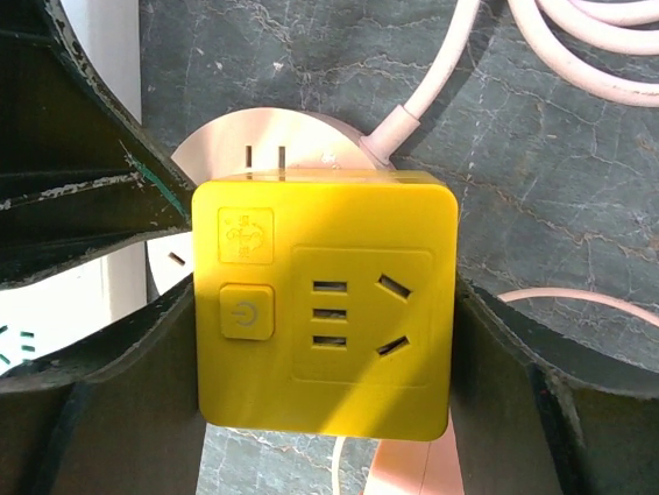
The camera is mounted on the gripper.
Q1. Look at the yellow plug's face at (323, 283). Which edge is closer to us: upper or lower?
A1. Upper.

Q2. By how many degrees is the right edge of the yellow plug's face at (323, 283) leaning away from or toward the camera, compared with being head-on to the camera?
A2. Toward by 6 degrees.

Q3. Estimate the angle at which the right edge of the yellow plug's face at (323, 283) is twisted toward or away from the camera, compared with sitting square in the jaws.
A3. Toward by 4 degrees.

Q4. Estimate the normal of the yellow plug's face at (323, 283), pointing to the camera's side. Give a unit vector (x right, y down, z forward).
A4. x=-0.09, y=0.15, z=-0.98

